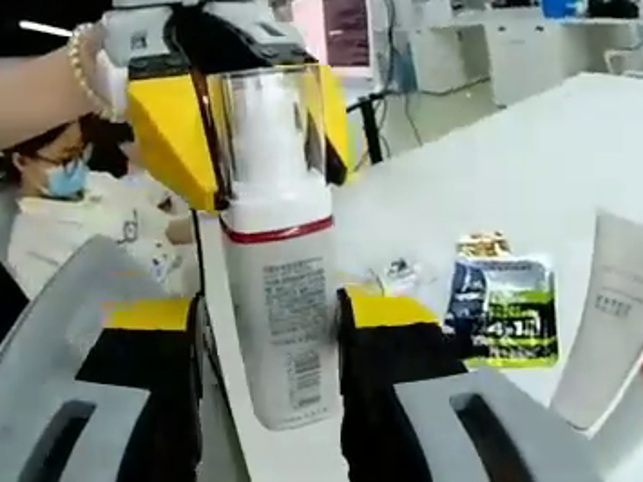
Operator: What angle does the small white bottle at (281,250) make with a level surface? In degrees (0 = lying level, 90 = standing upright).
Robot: 74 degrees
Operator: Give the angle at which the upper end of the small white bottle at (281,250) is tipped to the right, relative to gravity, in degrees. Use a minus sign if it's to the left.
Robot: 12
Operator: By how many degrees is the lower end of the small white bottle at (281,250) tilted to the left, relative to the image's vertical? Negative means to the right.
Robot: -4
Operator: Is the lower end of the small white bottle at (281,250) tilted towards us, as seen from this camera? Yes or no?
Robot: no
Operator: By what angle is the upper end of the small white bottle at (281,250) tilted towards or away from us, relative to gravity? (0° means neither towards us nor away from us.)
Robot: away by 10 degrees
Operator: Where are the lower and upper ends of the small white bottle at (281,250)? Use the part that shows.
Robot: (293,428) and (269,69)
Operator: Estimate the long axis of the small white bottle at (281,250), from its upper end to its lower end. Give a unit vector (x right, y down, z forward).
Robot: [0.04, 0.94, 0.34]
